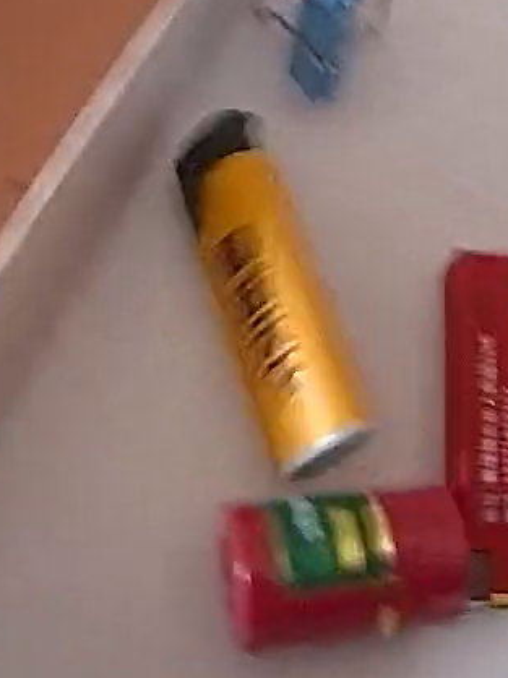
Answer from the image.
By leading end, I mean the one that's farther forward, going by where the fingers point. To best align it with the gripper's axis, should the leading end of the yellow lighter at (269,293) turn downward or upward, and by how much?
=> turn it 31 degrees downward
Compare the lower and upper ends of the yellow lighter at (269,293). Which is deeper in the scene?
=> the upper end
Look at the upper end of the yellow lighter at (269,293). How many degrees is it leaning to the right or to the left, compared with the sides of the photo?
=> 19 degrees to the left
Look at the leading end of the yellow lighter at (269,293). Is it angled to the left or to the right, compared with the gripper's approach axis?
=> to the left
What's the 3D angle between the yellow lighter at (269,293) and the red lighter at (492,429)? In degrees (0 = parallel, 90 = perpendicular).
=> 18 degrees
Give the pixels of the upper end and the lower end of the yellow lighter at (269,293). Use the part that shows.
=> (209,114) and (331,470)
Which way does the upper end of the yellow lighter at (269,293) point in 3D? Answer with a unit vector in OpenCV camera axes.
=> [-0.28, -0.88, 0.39]
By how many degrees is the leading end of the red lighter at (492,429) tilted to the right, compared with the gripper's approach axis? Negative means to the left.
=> 2
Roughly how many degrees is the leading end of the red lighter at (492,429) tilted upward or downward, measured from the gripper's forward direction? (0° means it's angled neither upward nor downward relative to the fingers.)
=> 32 degrees upward
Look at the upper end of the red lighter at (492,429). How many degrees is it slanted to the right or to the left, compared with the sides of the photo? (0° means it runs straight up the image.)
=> 4 degrees to the left
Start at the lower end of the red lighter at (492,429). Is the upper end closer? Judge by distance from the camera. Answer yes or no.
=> no
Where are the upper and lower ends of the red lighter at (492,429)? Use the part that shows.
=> (478,250) and (502,608)
